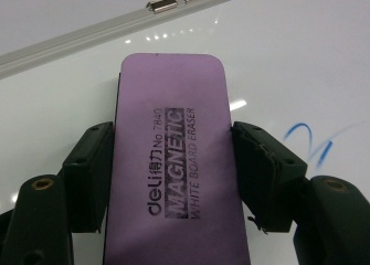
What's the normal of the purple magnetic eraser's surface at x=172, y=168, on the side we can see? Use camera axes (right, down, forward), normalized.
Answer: [0.14, -0.41, -0.90]
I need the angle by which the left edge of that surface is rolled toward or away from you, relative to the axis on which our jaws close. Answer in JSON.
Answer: {"direction": "none", "degrees": 0}
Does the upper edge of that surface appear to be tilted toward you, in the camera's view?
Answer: no
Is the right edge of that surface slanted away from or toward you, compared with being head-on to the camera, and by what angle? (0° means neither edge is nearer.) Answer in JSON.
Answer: {"direction": "away", "degrees": 6}
